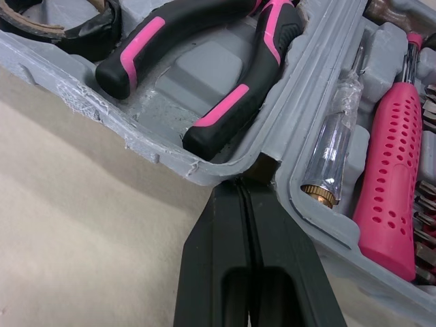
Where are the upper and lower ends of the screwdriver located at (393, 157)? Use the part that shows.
(413, 33) and (374, 271)
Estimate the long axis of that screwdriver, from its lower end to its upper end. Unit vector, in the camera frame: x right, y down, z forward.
(0.45, -0.74, 0.50)
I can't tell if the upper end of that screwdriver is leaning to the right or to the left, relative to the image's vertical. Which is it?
Right
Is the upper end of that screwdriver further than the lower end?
Yes
